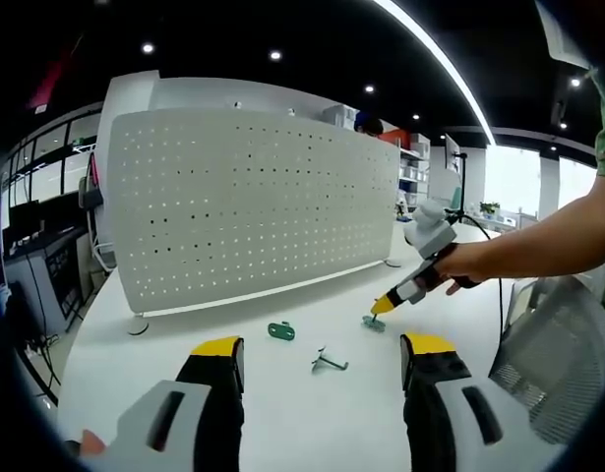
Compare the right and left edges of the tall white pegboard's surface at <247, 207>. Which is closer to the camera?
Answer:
left
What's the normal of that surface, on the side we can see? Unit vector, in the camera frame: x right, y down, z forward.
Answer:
[0.51, 0.22, -0.83]
